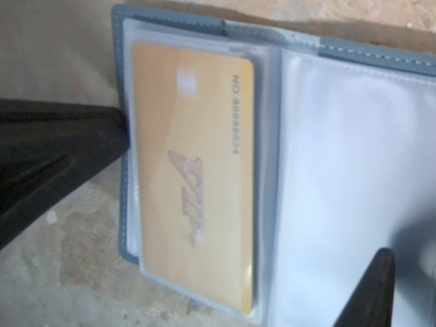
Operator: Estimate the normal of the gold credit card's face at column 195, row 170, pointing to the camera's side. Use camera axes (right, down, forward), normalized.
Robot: x=-0.76, y=0.28, z=-0.59
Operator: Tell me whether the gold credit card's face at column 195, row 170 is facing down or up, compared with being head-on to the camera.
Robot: Down
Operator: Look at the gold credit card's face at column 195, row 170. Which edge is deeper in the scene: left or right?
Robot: The left edge
